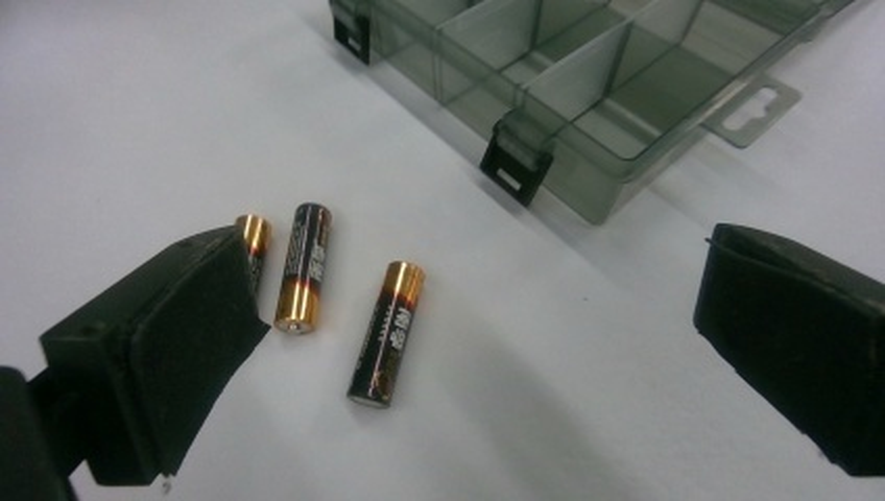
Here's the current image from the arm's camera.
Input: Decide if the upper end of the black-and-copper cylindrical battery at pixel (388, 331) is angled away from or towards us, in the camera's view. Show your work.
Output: Ends: upper (409, 263); lower (365, 404)
Axis, lower to upper (right, down, forward): [0.23, -0.84, 0.49]
Result: Away
